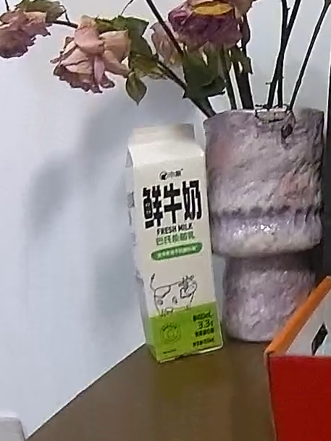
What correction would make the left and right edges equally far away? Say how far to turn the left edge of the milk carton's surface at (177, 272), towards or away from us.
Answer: Turn it 12° away from us.
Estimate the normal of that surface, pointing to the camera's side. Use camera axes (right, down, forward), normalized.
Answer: [0.17, 0.02, -0.98]
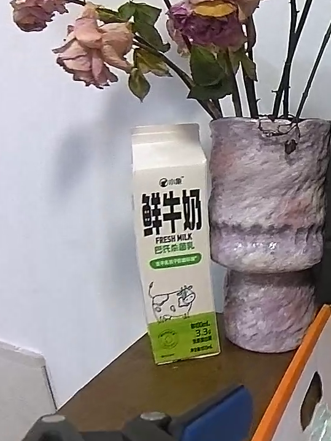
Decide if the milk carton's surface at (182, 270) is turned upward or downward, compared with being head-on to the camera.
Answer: Downward.
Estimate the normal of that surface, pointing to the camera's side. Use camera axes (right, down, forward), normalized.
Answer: [0.10, 0.17, -0.98]
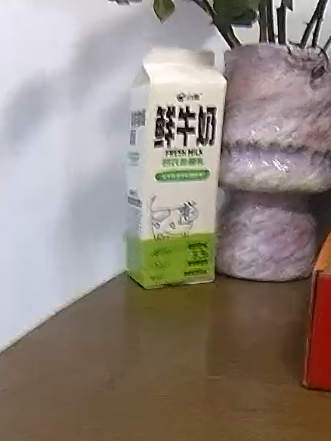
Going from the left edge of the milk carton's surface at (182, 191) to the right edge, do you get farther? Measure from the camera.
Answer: Yep.
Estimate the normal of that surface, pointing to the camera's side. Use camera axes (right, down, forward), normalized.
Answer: [0.29, 0.12, -0.95]
